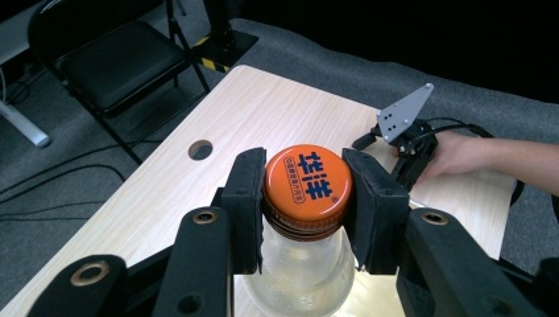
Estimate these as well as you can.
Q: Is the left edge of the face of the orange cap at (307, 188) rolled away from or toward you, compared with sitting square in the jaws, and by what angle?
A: 1 degree away
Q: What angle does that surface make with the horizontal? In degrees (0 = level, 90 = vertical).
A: 5 degrees
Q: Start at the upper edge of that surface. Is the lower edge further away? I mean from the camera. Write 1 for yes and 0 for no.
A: 0
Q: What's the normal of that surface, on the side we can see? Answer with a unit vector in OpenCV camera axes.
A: (-0.01, -0.58, -0.81)
